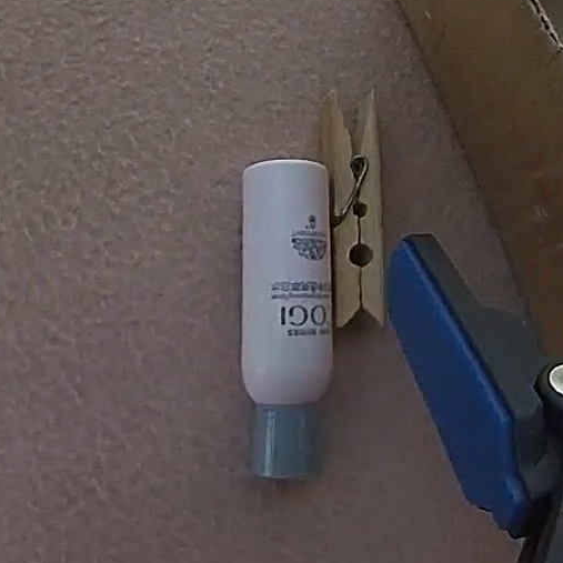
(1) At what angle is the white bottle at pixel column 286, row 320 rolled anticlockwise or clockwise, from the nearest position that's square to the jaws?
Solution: clockwise by 3 degrees
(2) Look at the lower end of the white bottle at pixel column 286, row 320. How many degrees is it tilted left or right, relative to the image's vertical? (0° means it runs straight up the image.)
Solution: left by 2 degrees
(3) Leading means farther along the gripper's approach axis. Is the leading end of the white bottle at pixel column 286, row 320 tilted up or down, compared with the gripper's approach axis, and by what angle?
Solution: up by 56 degrees
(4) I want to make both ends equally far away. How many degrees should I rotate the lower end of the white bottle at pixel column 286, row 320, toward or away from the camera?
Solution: turn it toward the camera by 3 degrees
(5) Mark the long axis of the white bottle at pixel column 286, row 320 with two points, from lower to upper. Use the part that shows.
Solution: column 278, row 479 and column 290, row 160
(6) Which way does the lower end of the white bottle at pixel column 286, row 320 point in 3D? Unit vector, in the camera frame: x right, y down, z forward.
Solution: (-0.02, 1.00, -0.01)
